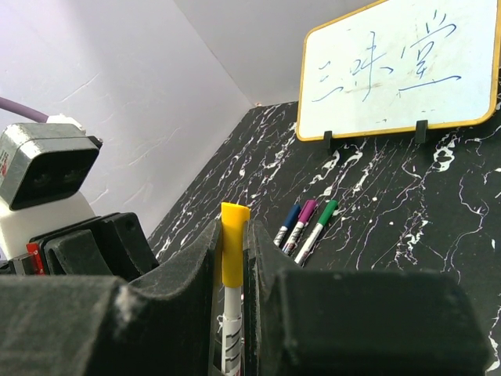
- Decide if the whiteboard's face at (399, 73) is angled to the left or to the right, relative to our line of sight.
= to the left
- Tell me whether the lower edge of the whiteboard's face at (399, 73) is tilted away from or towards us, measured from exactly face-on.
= towards us
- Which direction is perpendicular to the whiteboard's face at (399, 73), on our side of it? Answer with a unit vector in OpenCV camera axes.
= (-0.74, -0.12, -0.67)
